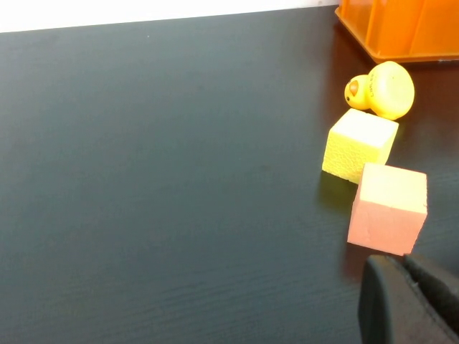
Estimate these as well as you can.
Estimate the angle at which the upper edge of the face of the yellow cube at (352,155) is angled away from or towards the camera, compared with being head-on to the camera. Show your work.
Normal (right, down, forward): x=-0.58, y=0.50, z=-0.64
Result: 31 deg towards.
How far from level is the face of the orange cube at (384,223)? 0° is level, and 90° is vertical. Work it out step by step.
Normal (right, down, forward): x=-0.37, y=0.54, z=-0.76
Up: x=-0.02, y=-0.76, z=-0.65
Result: 85 deg.
